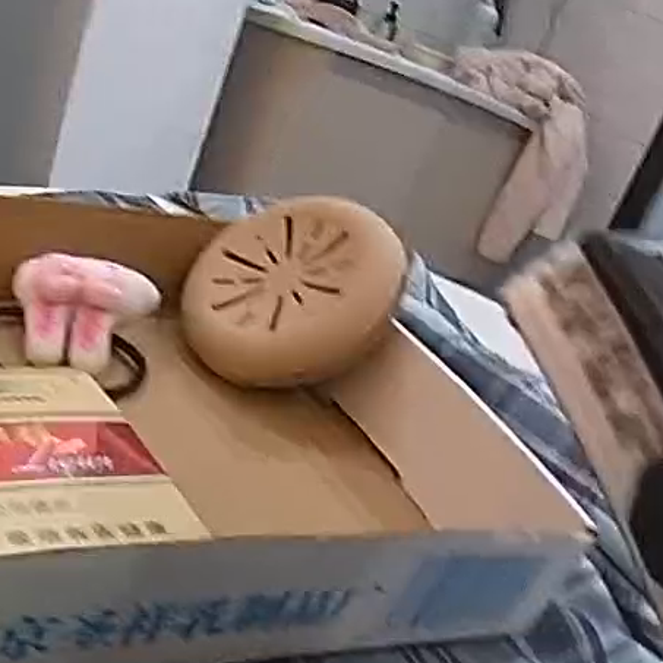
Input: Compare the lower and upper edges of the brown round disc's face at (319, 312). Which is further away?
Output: upper
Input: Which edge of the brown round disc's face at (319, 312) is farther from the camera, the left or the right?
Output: left
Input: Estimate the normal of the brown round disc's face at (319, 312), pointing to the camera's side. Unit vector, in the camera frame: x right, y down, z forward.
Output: x=-0.34, y=-0.57, z=-0.75
